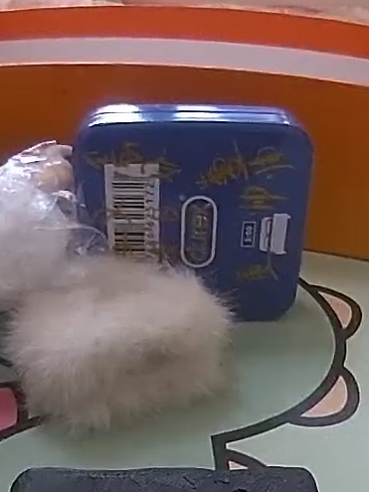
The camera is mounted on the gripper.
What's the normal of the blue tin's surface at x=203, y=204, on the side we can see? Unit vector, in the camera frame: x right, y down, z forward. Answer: [0.05, 0.49, -0.87]
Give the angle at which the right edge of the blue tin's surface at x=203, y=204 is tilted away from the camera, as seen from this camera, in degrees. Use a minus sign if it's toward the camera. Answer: 5
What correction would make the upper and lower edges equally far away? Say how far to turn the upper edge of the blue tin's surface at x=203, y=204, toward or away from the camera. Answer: Turn it away from the camera by 25 degrees.
